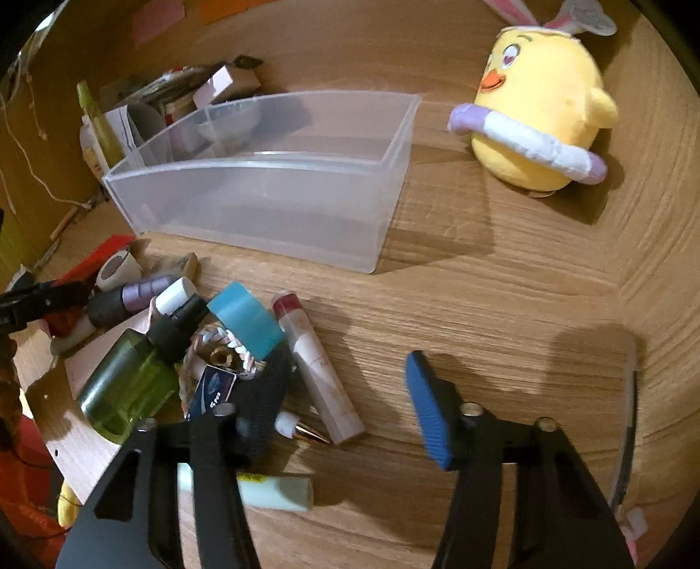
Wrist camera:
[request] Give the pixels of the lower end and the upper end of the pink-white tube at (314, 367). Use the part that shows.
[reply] (350, 440) and (282, 292)
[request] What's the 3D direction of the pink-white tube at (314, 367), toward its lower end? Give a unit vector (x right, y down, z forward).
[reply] (0.44, 0.72, -0.53)
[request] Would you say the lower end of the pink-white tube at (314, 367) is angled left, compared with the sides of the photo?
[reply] nope
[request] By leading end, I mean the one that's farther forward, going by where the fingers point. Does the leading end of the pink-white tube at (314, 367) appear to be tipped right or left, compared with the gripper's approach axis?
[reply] left
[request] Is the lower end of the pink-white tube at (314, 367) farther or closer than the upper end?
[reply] closer
